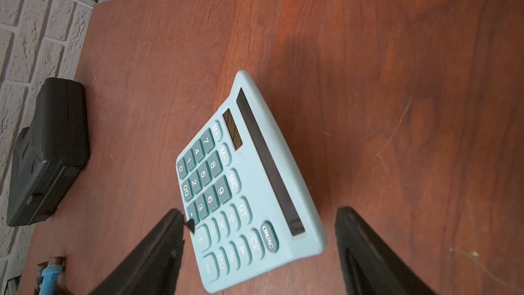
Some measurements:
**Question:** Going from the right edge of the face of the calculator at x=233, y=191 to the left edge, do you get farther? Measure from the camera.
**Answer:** yes

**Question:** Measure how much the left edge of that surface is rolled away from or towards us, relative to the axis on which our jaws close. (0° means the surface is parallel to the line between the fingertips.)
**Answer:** away by 38 deg

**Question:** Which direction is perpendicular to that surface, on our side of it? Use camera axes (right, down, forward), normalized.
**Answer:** x=-0.62, y=0.06, z=-0.78

